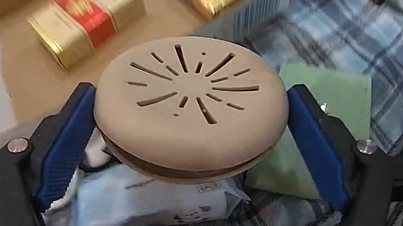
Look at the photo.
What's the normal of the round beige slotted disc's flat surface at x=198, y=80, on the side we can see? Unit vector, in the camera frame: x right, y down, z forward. x=0.06, y=-0.69, z=-0.72
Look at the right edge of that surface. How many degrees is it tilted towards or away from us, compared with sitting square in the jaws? 2° away.
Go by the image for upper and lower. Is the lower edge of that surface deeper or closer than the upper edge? Closer.
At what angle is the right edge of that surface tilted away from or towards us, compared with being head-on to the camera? 5° away.
